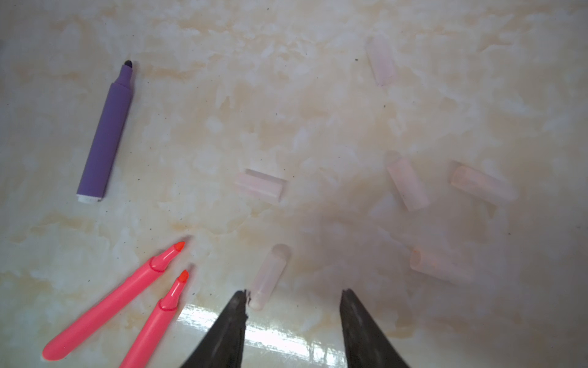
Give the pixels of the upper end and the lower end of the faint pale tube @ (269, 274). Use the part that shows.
(283, 243) and (253, 309)
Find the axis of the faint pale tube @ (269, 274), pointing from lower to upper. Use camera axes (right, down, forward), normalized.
[0.45, -0.88, 0.13]
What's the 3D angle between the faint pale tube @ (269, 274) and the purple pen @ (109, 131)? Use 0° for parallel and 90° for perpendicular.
18 degrees
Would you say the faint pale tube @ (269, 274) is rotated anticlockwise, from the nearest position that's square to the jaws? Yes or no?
No
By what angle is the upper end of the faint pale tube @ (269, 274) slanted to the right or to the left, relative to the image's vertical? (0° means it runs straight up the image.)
25 degrees to the right
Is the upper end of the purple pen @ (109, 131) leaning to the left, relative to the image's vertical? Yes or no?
No
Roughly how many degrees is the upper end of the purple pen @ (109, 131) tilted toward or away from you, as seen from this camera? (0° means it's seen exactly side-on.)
12 degrees away from me
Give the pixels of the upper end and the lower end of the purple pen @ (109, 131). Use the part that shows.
(130, 60) and (88, 203)
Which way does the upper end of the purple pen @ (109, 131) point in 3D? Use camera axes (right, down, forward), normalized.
[0.16, -0.97, 0.16]
